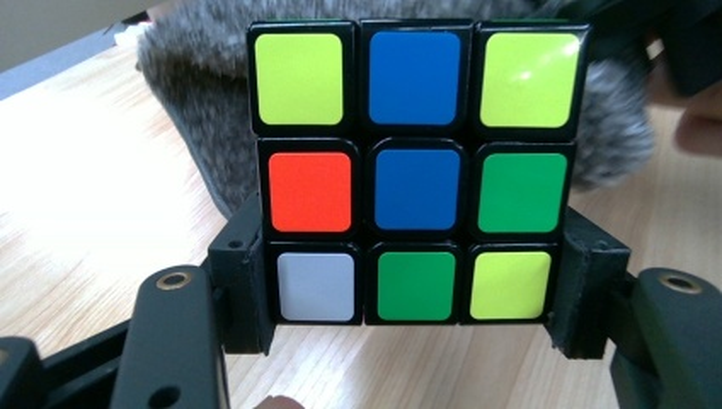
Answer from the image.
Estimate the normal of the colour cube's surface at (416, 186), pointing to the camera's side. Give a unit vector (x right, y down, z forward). (-0.02, 0.29, -0.96)
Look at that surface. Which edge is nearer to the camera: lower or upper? the upper edge
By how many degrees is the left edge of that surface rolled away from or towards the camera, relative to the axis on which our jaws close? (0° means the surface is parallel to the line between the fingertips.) away from the camera by 1 degree
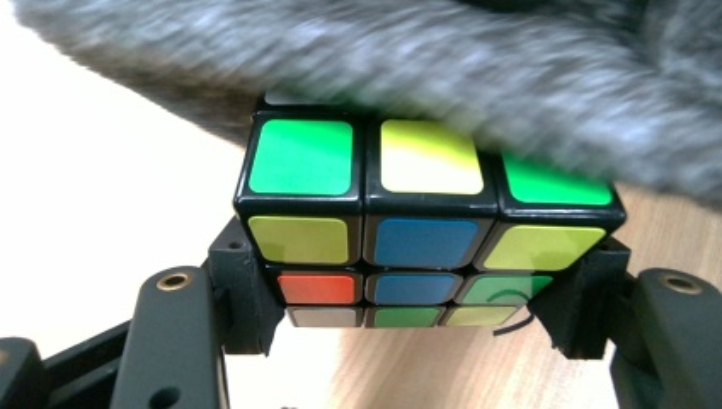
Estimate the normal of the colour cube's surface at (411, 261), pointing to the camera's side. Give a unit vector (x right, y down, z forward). (-0.01, 0.80, -0.60)
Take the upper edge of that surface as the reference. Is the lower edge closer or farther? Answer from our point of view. farther
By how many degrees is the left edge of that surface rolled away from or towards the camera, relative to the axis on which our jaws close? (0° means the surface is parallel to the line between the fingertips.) 0 degrees
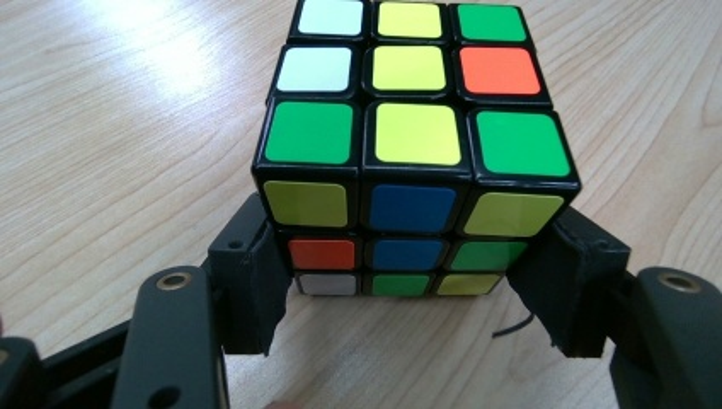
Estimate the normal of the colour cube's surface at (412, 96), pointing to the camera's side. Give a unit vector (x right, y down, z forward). (0.03, -0.48, -0.88)
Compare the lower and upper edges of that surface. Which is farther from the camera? the upper edge
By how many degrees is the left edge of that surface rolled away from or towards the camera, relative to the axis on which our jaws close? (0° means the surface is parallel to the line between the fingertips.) towards the camera by 1 degree
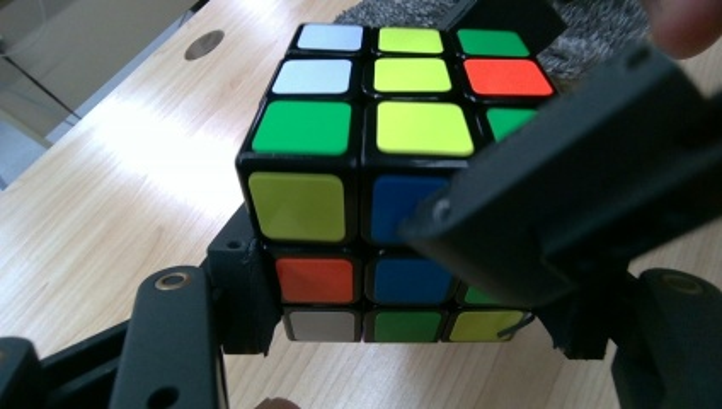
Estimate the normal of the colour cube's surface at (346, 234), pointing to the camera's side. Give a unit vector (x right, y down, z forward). (-0.08, 0.70, -0.71)
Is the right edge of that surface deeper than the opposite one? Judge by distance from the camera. no
